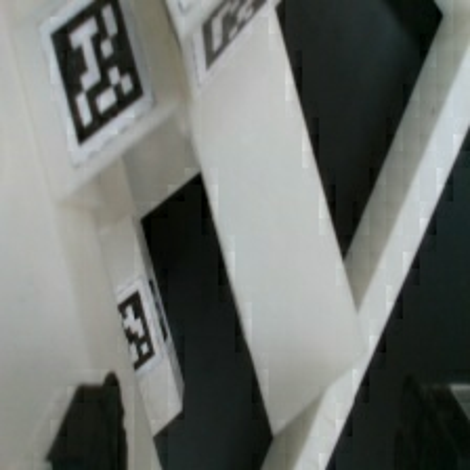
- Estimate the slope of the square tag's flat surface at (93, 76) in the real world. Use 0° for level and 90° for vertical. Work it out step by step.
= Normal (right, down, forward): [0.02, 0.11, -0.99]
Up: [0.18, 0.31, -0.94]
Result: 15 deg.
